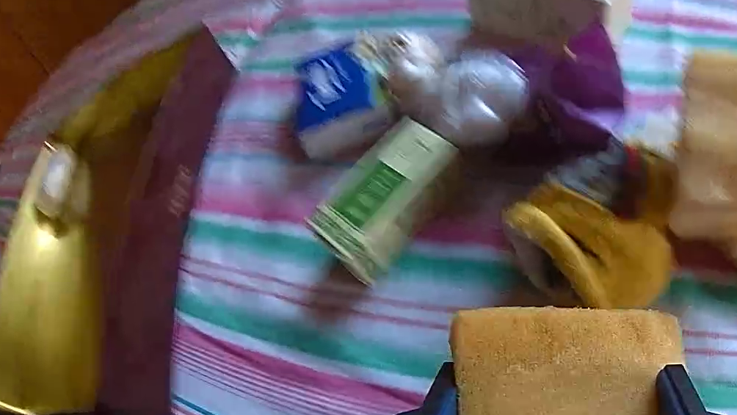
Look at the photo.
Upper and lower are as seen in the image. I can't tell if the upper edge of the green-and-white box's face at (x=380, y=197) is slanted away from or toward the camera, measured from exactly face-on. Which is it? away
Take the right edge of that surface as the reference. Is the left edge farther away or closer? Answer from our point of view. farther away
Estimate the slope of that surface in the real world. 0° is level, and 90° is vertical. 5 deg
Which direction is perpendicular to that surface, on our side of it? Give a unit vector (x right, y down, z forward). (-0.34, -0.44, -0.83)
